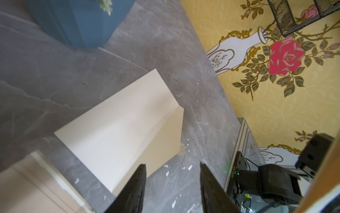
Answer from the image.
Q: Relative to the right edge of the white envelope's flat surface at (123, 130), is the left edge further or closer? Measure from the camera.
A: Closer.
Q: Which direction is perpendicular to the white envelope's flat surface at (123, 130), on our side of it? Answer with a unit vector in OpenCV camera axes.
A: (0.64, -0.27, -0.72)
